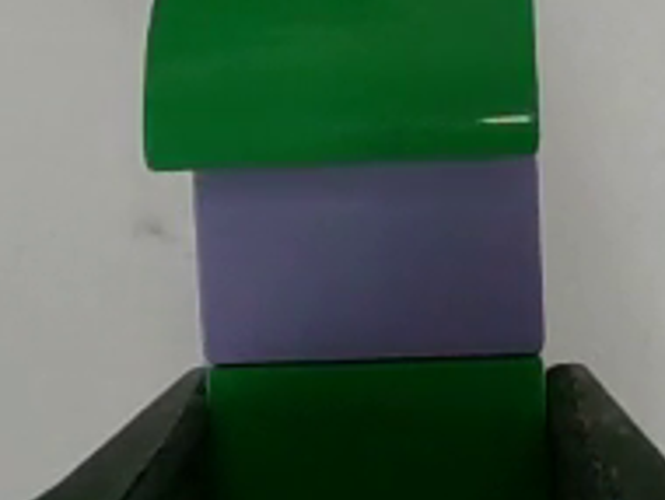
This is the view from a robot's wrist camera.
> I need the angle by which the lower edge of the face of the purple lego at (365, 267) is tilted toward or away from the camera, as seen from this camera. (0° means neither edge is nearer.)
9 degrees away.
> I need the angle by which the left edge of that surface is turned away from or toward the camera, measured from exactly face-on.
4 degrees away.
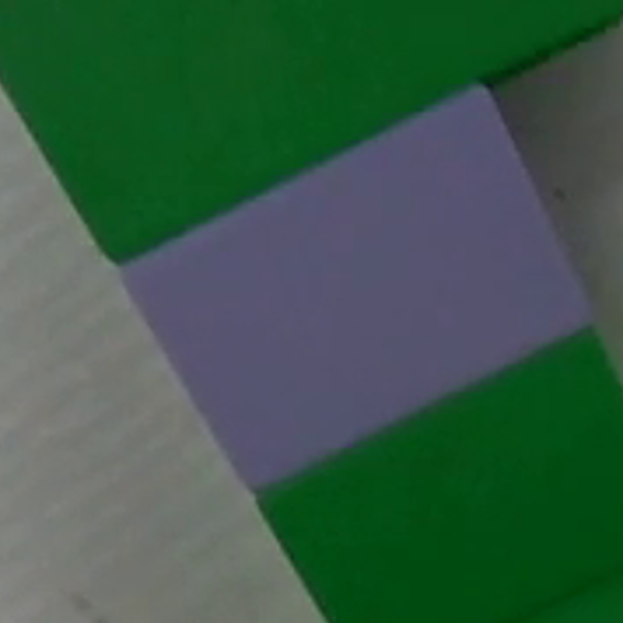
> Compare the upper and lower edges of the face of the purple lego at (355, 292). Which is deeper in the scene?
Lower.
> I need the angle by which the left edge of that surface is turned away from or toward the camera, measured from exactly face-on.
2 degrees away.
